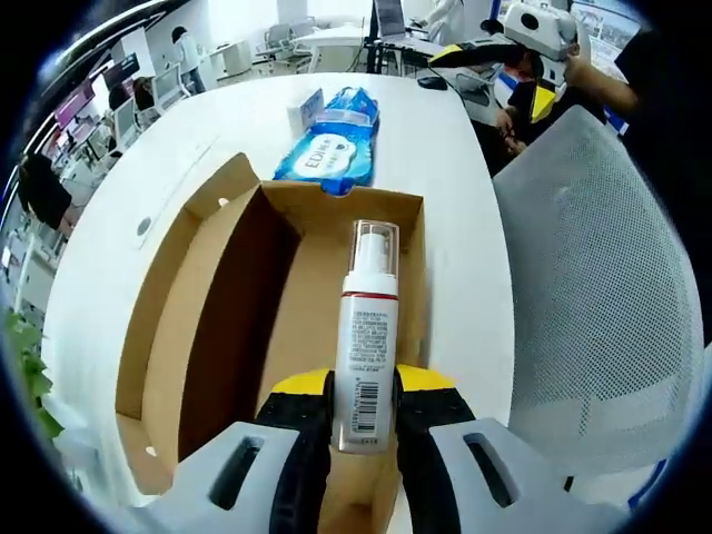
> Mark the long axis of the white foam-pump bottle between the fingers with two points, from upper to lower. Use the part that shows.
(375, 221) and (359, 453)
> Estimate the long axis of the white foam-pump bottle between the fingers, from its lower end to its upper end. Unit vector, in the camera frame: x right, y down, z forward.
[0.08, -0.93, 0.35]
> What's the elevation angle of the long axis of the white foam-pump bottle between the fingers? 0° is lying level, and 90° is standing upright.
6 degrees
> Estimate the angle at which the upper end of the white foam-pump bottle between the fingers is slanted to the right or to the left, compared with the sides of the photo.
To the right by 4 degrees
